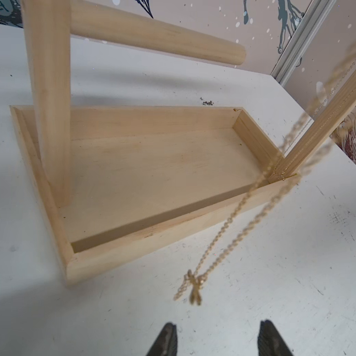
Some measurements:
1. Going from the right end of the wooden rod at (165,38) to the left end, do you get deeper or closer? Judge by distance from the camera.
closer
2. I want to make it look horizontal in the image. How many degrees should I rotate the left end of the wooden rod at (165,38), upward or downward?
turn it 12° down
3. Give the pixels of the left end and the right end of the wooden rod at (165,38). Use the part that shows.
(68,17) and (245,55)
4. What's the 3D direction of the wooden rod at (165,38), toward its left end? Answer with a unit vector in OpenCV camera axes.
(-0.80, 0.21, -0.56)
